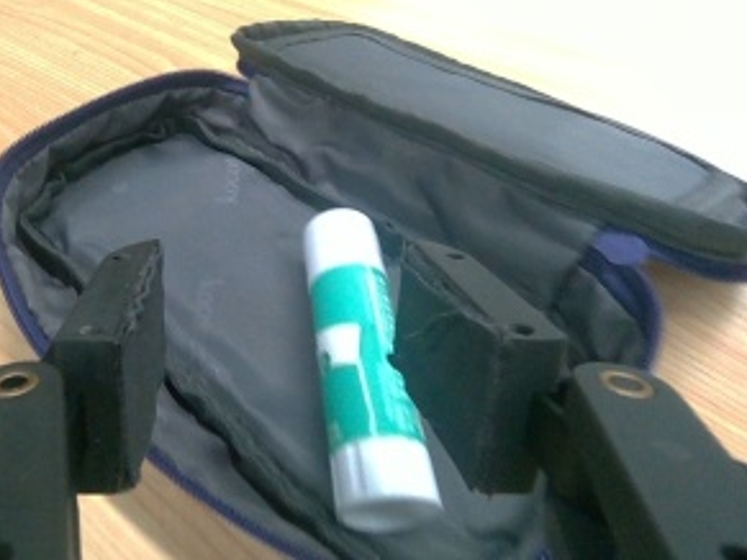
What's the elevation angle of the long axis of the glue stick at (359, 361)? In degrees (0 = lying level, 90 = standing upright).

4°

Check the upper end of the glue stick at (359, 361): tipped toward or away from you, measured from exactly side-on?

away

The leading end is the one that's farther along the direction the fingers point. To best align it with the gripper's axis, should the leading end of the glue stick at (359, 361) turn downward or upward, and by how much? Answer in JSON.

{"turn": "down", "degrees": 27}

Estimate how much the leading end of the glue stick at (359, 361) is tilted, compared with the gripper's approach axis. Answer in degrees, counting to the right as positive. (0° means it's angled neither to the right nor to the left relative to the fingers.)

1

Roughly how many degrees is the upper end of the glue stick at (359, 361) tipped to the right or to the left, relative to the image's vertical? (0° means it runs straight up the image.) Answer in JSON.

{"direction": "left", "degrees": 9}

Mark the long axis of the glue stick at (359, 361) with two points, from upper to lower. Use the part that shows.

(334, 209) and (387, 532)

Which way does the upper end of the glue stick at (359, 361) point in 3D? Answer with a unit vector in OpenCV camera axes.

x=-0.15, y=-0.74, z=0.65

